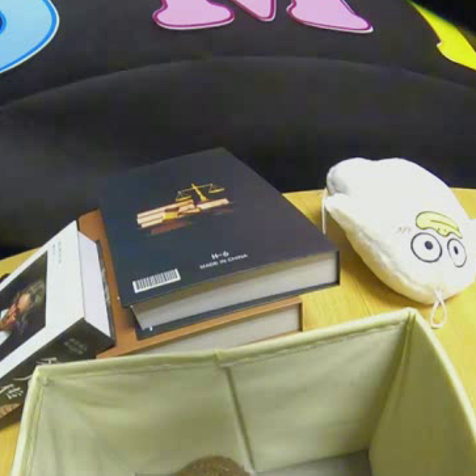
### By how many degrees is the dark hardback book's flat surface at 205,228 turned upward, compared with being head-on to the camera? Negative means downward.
57

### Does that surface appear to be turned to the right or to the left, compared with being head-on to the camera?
to the left

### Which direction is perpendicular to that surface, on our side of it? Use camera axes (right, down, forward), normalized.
x=-0.16, y=-0.81, z=-0.56

